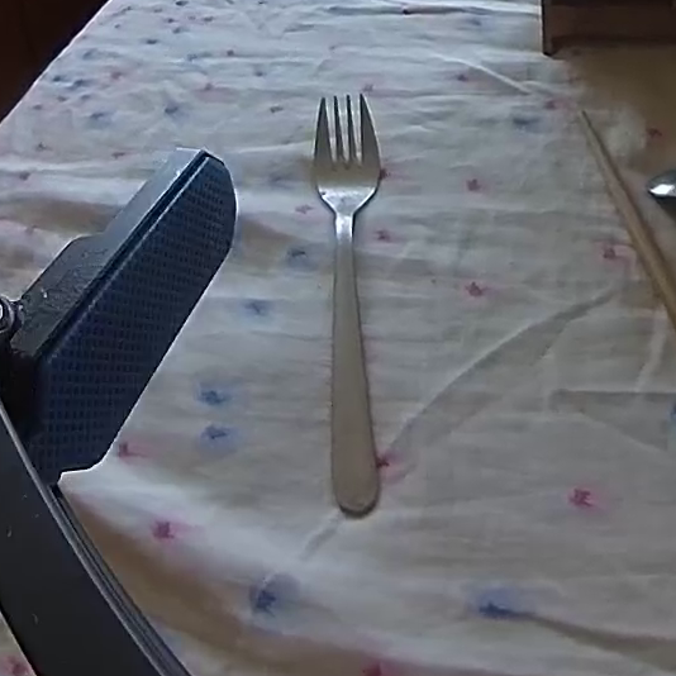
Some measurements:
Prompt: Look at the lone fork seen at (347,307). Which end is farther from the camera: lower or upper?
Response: Upper

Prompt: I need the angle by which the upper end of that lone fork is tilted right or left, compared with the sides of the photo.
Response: Left by 1 degree

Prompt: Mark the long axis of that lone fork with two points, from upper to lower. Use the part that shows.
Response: (349,94) and (356,517)

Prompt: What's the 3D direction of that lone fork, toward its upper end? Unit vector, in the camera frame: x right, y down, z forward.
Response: [0.02, -0.79, 0.62]

